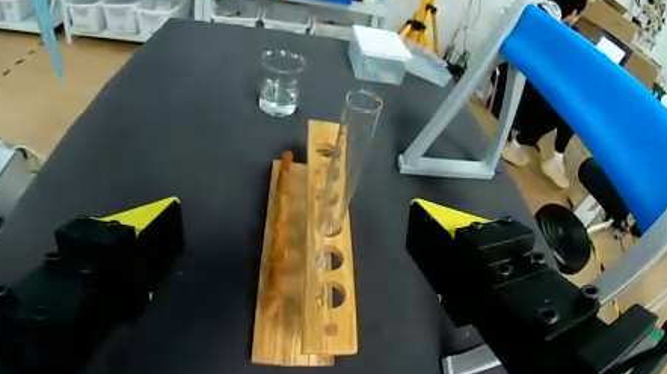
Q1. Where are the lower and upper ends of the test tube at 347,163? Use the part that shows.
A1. 324,235 and 367,90

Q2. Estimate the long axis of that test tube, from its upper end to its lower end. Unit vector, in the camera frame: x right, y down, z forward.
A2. (-0.17, 0.63, 0.76)

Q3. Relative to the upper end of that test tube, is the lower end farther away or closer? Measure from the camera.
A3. Farther away.

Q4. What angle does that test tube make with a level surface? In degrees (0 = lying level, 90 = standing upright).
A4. 87 degrees.

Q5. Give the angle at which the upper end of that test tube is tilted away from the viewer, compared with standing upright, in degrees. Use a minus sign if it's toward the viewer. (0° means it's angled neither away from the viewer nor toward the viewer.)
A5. -1

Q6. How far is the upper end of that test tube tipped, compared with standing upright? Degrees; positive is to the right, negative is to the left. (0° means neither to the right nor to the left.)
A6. -2

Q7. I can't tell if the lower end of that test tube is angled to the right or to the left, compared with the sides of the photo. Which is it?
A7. Left.

